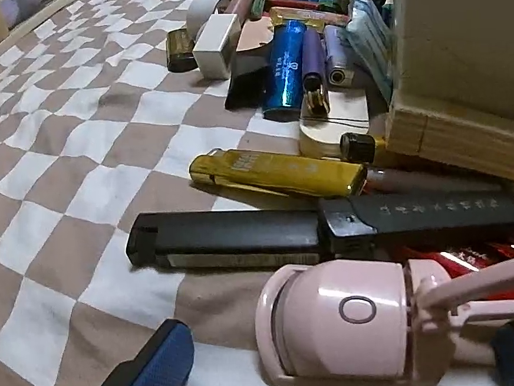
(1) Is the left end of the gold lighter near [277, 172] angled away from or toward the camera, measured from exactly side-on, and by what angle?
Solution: Away by 32°
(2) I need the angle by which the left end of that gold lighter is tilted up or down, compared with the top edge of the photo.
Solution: Up by 7°
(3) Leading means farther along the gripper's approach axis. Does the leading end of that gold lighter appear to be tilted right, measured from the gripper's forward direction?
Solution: No
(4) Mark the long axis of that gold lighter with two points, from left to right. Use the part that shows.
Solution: [189, 162] and [365, 184]
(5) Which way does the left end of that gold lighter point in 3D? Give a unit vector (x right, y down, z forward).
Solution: x=-0.84, y=-0.13, z=0.53
